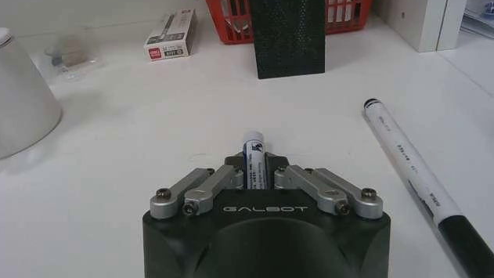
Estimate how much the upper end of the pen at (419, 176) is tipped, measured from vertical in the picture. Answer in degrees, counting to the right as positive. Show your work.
Ends: upper (367, 100); lower (491, 277)
Result: -35

